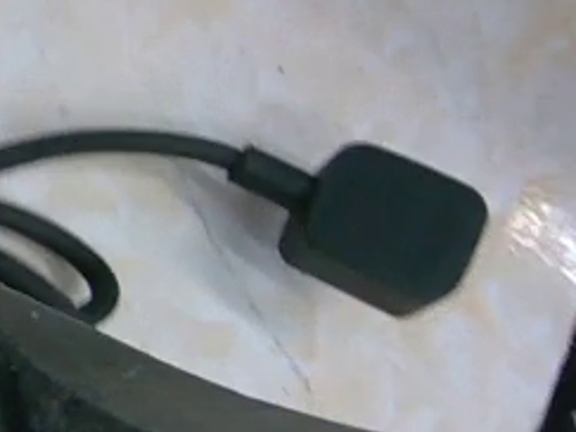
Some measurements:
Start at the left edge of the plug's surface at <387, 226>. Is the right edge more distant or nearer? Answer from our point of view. More distant.
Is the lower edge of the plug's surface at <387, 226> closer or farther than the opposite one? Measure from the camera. Closer.
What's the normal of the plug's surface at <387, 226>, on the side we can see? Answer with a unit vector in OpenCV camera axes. x=0.36, y=-0.18, z=-0.92
